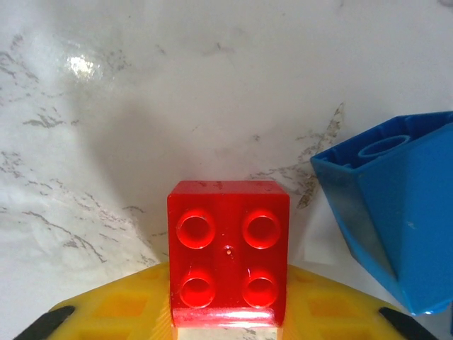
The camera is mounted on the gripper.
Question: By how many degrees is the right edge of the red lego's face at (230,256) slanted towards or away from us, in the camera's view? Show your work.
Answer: Normal (right, down, forward): [0.00, 0.14, -0.99]
Result: away from us by 1°

